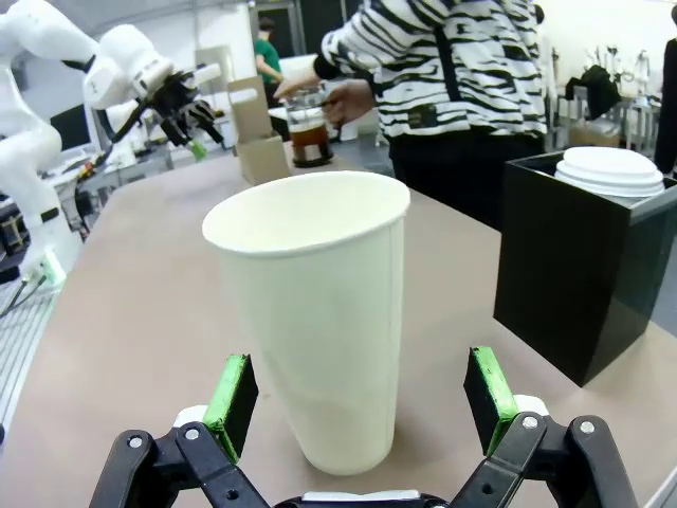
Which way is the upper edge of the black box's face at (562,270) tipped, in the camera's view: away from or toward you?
Toward.
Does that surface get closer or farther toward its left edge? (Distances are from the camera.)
Farther.
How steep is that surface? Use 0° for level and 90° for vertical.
89°.
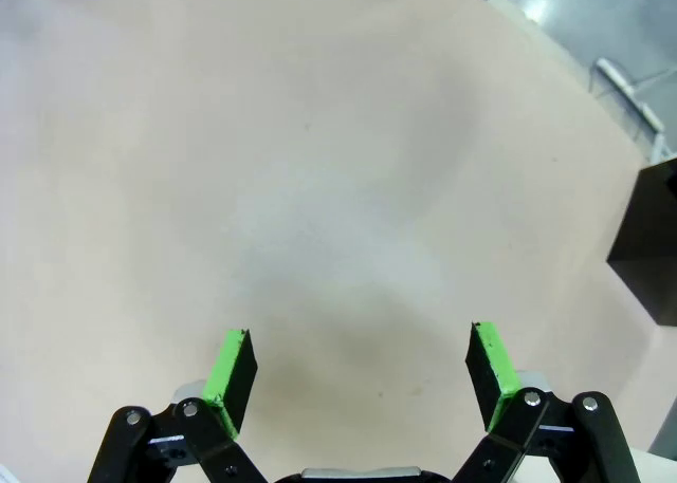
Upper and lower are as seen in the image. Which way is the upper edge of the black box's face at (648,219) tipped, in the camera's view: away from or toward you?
Away.
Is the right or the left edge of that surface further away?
Left.
